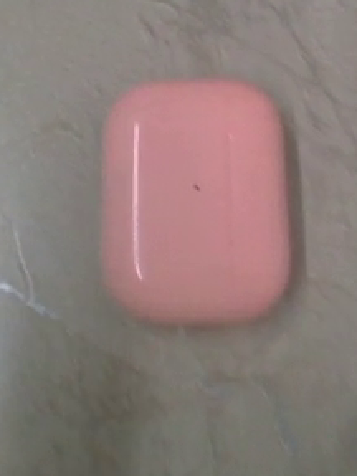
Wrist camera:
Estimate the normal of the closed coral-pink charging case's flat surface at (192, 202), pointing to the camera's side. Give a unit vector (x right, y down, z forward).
(0.06, -0.09, -0.99)

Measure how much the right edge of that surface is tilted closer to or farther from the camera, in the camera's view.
5° farther

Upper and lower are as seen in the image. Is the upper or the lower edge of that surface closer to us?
lower

